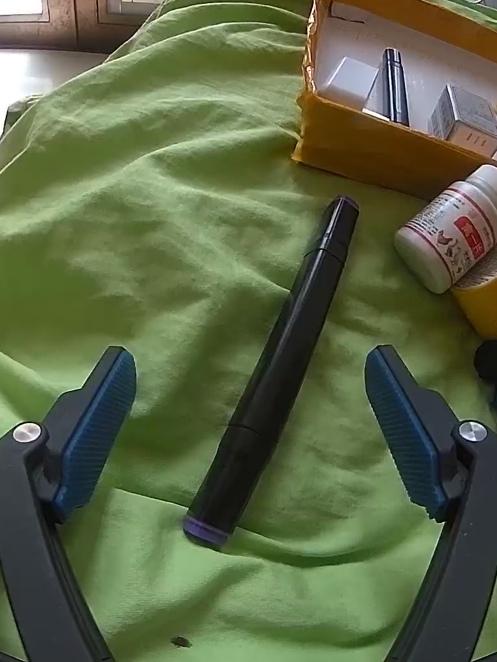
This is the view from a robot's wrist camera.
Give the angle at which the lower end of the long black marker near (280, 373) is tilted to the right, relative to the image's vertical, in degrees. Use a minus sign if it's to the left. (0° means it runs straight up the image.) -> -23
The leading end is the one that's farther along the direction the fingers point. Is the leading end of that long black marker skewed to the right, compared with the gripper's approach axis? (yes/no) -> yes
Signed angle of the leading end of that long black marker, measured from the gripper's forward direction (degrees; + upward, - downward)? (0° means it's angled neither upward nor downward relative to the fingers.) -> 36
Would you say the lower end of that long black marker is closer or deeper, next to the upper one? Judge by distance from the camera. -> closer
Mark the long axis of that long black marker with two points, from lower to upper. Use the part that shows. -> (201, 543) and (348, 197)
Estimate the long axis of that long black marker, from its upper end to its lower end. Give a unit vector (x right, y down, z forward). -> (-0.39, 0.82, -0.42)
